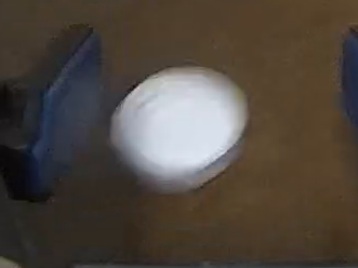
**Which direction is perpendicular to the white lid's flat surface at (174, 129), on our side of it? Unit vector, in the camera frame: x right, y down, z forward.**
(-0.12, -0.56, -0.82)

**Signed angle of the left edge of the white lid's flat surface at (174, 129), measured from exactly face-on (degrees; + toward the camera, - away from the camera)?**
-9

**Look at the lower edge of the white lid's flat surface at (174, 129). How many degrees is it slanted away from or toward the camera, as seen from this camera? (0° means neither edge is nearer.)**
35° toward

